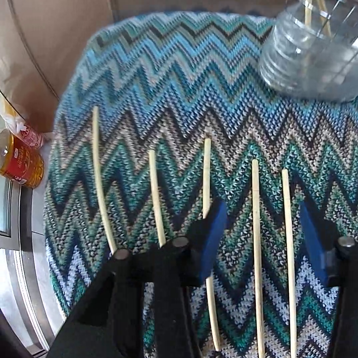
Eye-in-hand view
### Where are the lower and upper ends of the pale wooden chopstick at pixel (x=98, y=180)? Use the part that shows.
(x=114, y=253) and (x=96, y=106)

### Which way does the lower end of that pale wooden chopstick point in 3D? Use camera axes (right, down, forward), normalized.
(0.24, 0.94, -0.24)

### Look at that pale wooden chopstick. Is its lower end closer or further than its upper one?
closer

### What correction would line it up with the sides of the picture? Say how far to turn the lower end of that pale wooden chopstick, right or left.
turn it 7° left

